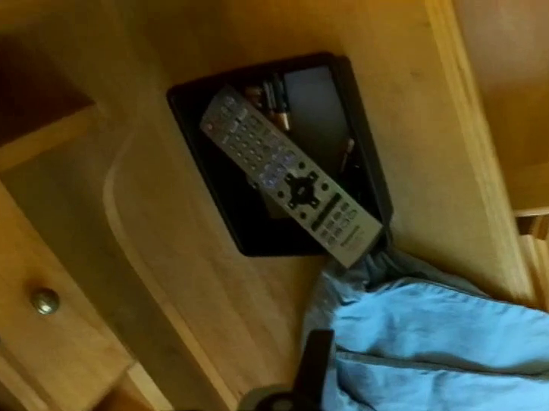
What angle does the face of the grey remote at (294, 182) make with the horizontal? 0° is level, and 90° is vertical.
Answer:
29°.
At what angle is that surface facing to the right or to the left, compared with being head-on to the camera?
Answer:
Left by 27°.
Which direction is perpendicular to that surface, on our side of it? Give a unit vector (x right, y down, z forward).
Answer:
(-0.48, 0.02, -0.88)
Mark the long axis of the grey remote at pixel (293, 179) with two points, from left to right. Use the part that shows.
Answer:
(211, 99) and (367, 253)
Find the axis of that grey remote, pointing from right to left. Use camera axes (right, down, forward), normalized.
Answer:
(-0.65, -0.67, 0.35)
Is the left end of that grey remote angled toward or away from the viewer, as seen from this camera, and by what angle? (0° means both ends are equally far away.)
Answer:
Away by 22°.
